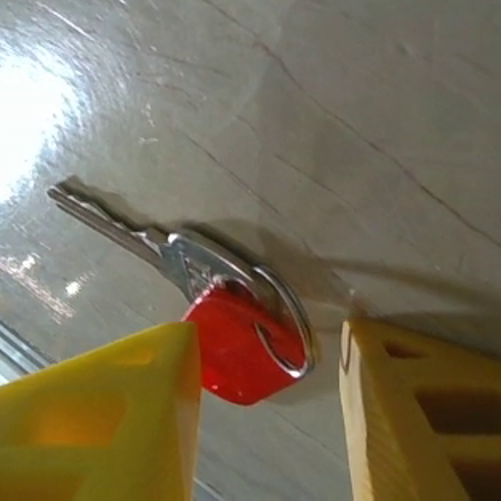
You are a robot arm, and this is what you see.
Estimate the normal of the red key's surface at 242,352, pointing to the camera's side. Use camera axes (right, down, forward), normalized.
(-0.42, 0.69, -0.59)
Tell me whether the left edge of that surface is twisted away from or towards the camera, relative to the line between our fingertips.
away
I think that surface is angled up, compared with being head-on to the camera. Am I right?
no
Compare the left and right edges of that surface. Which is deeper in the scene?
left
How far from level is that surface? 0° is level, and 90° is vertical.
11°
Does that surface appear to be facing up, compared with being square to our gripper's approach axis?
no
